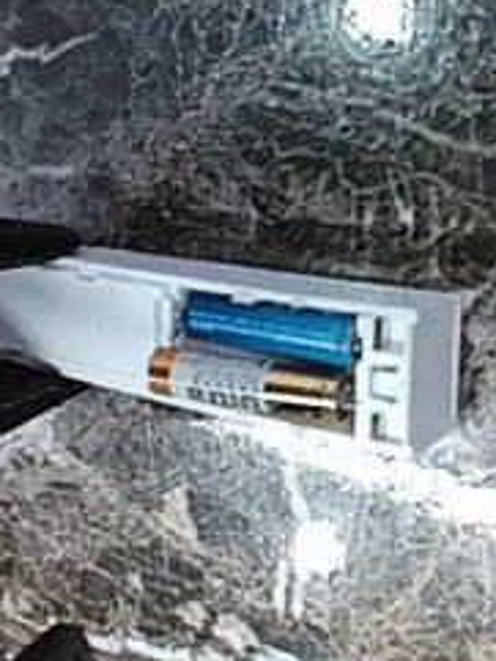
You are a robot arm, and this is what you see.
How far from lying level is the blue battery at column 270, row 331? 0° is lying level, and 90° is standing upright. 0°
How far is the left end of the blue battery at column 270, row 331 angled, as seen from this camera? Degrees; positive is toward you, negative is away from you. -33
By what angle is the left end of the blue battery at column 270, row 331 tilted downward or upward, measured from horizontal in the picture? up by 11°
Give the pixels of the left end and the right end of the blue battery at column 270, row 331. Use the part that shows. column 182, row 314 and column 357, row 347
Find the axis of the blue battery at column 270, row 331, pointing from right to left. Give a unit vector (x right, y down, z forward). (-0.82, -0.15, 0.56)
